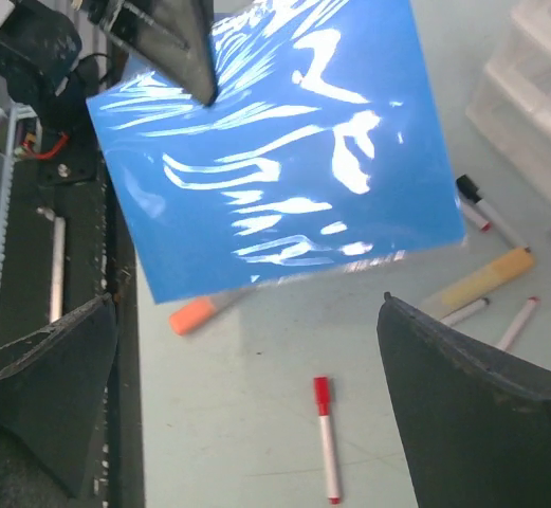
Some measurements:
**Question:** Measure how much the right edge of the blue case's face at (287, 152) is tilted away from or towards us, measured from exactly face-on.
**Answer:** Towards us by 18 deg.

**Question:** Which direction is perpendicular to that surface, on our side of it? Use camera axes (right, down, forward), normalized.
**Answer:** x=-0.33, y=0.19, z=-0.93

